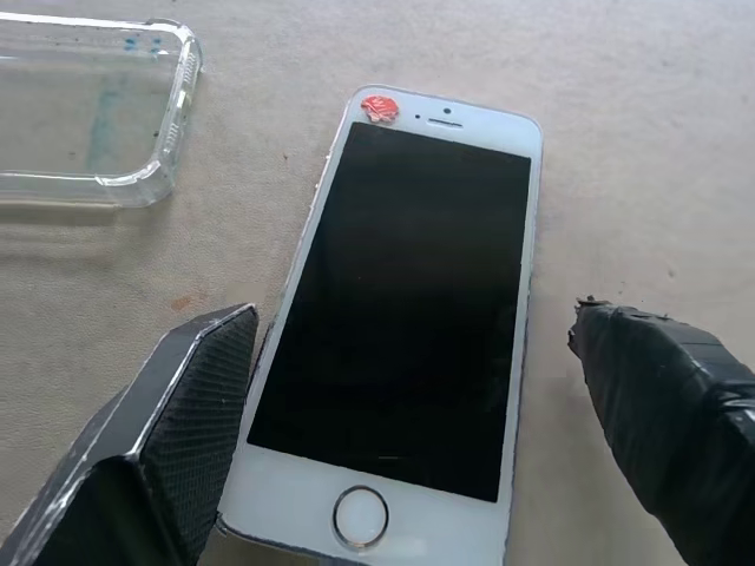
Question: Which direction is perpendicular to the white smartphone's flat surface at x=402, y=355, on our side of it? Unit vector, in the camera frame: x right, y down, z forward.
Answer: [0.10, -0.46, -0.88]

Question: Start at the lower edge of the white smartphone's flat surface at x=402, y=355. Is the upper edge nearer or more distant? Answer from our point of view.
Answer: more distant

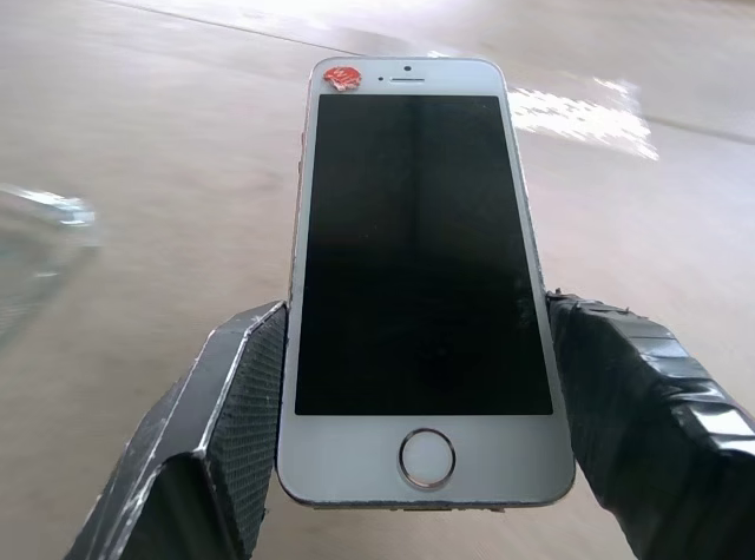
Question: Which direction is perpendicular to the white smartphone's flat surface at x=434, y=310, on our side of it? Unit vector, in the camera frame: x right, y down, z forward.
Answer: [-0.01, -0.46, -0.89]

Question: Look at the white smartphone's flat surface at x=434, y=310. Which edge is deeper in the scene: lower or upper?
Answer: the upper edge

